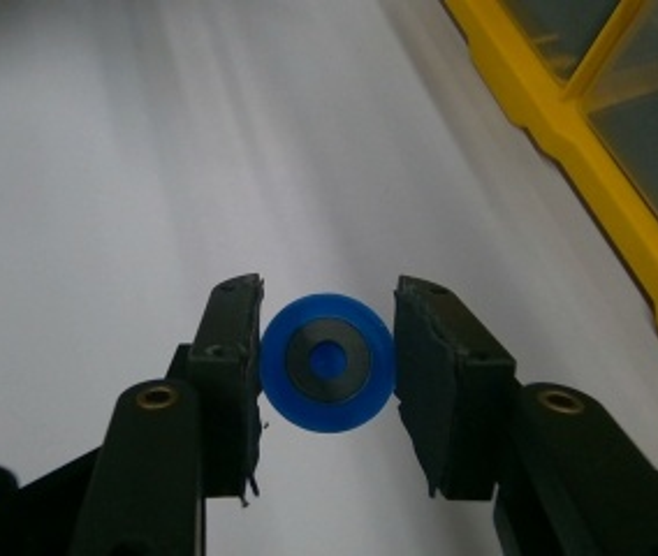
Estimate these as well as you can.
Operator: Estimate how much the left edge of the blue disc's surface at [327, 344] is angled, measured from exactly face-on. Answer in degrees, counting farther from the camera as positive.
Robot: -1
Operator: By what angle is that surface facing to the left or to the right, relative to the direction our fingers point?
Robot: left by 6°
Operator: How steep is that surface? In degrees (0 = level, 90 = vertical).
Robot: 12°
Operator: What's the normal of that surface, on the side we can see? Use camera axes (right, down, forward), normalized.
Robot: x=0.01, y=-0.20, z=-0.98
